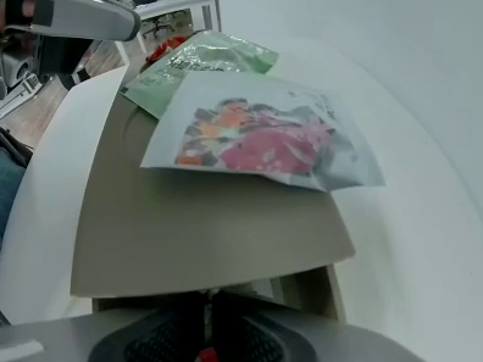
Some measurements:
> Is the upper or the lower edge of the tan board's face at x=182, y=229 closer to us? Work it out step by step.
Normal (right, down, forward): [0.03, -0.55, -0.84]
Result: lower
